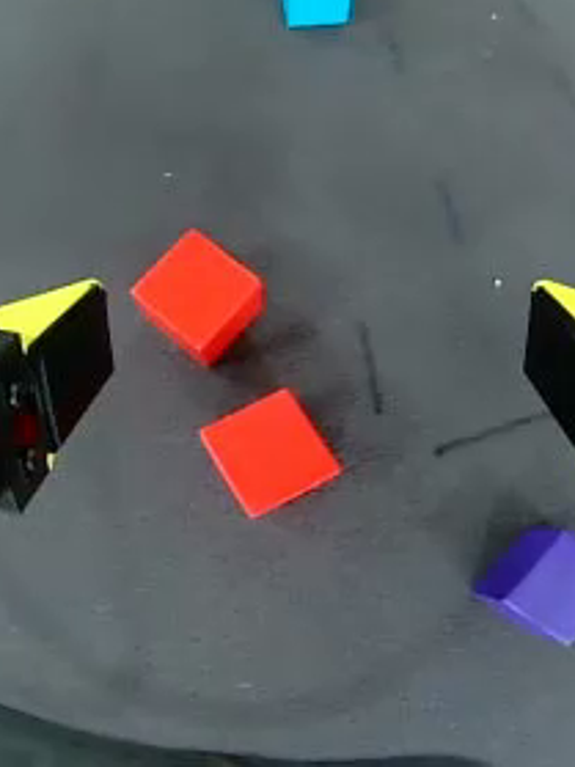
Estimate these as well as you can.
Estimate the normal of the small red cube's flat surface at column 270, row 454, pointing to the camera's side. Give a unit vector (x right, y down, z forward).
(0.03, -0.18, -0.98)
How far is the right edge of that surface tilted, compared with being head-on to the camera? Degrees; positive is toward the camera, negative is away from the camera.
0
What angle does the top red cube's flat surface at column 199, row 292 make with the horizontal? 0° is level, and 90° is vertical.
2°.
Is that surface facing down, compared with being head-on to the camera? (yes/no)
No.
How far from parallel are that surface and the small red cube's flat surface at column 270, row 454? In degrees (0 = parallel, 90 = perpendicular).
1°.
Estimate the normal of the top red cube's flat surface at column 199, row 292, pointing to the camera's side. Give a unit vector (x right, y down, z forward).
(0.03, -0.16, -0.99)
